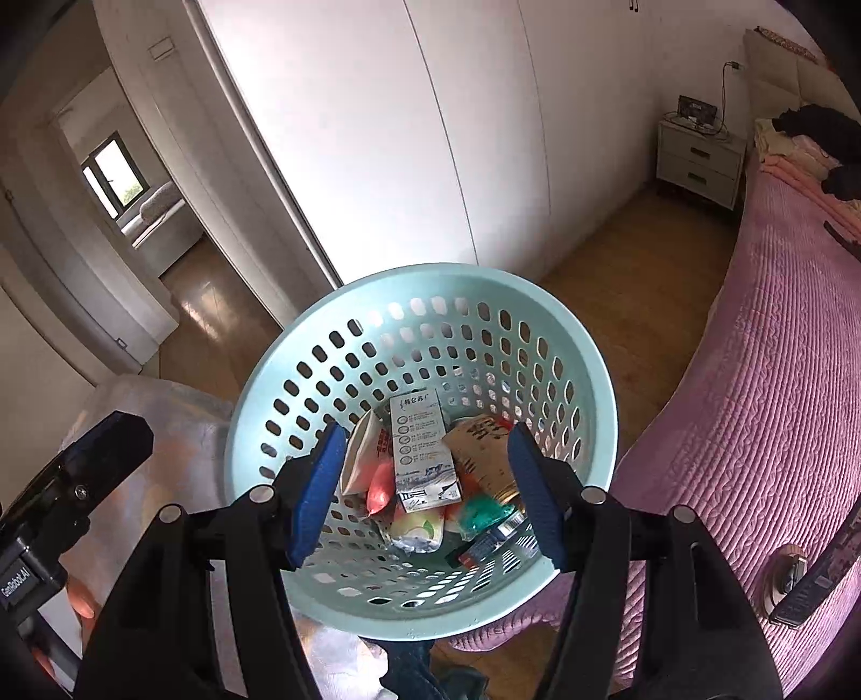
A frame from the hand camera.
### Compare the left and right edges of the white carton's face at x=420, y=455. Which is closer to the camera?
right

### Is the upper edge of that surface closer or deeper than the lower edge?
deeper

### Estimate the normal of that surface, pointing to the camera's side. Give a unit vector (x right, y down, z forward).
[-0.22, -0.82, -0.52]

